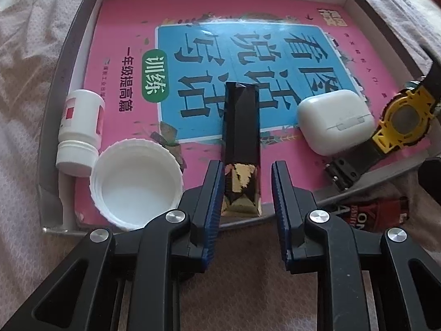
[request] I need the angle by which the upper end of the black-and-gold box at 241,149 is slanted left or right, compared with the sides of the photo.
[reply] left by 1 degree
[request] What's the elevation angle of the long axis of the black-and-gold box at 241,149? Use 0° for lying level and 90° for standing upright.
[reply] 1 degree
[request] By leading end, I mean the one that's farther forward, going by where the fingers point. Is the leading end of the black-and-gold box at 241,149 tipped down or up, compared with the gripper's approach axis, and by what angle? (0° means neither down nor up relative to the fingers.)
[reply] up by 40 degrees
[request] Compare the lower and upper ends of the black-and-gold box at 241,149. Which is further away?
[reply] the upper end
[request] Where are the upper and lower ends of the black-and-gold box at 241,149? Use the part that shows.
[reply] 240,82 and 243,216
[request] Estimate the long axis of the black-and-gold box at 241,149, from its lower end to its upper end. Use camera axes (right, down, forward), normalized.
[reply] x=0.02, y=-0.94, z=0.34
